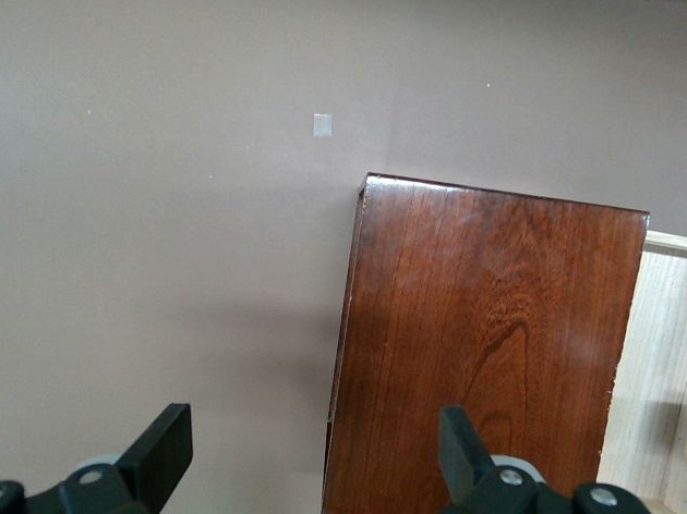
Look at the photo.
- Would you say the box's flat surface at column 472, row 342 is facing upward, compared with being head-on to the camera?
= no
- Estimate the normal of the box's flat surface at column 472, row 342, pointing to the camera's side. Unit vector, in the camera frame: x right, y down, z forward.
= x=0.02, y=0.09, z=-1.00
